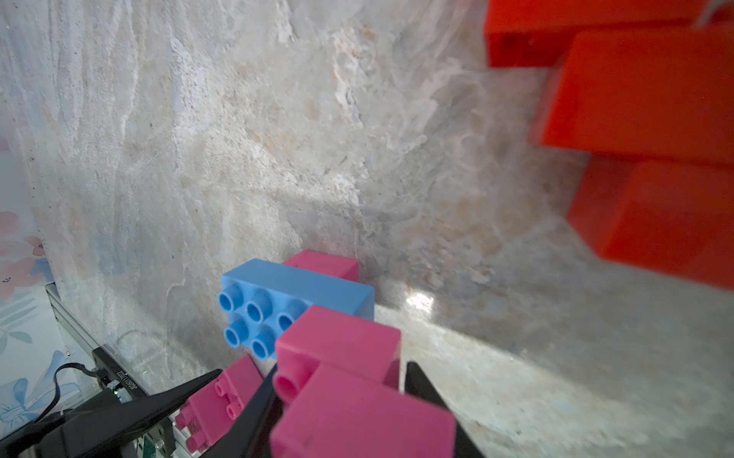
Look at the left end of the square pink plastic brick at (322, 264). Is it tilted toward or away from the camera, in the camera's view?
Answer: away
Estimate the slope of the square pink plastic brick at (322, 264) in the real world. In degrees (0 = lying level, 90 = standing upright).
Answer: 1 degree
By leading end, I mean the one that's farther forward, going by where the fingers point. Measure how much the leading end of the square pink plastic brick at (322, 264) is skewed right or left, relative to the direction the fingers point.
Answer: left by 64 degrees
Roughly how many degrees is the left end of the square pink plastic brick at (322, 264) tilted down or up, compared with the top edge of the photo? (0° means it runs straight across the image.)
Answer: up by 12 degrees
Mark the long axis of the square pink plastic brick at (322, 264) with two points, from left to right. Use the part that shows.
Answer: (284, 255) and (360, 272)
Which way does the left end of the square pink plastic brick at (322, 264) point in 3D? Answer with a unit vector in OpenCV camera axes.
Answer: x=-0.91, y=-0.12, z=0.39
